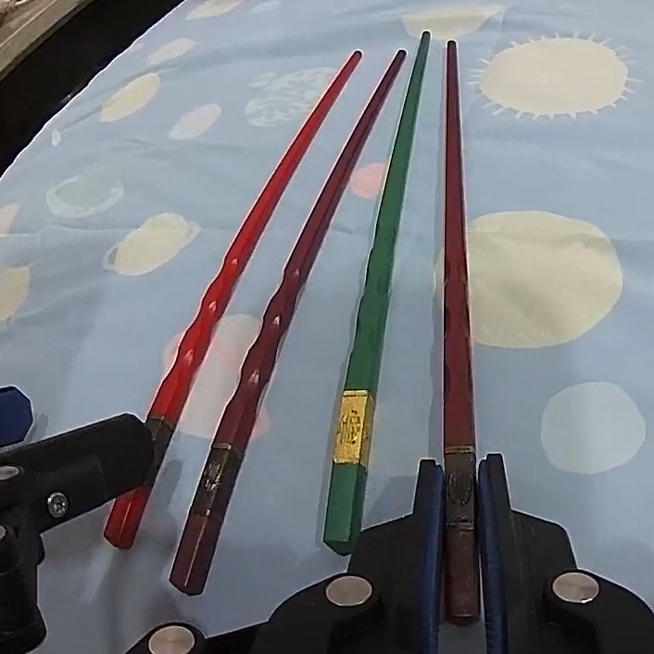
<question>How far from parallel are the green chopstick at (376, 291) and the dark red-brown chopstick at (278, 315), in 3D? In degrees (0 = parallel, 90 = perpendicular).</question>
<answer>7°.</answer>
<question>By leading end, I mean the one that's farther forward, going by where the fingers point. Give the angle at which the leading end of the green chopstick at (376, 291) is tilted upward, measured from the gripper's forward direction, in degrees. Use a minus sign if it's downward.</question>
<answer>40</answer>
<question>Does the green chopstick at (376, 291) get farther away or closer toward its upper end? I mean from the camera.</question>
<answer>Farther away.</answer>
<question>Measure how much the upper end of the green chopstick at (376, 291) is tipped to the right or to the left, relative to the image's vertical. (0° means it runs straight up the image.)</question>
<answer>10° right.</answer>
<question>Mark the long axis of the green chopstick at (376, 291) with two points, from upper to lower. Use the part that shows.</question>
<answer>(427, 32) and (338, 554)</answer>
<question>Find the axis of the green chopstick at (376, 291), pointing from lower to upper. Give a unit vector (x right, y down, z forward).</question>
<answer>[0.17, -0.81, 0.56]</answer>
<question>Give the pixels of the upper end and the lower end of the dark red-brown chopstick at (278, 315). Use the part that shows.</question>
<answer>(403, 50) and (184, 592)</answer>
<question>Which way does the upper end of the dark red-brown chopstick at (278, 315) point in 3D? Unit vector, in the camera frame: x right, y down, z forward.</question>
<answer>[0.29, -0.82, 0.50]</answer>
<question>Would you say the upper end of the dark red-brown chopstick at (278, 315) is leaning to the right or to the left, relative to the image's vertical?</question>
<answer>Right.</answer>
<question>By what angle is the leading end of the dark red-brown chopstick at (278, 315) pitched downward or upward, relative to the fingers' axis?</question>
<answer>42° up.</answer>
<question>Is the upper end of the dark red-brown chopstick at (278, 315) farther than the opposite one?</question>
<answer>Yep.</answer>
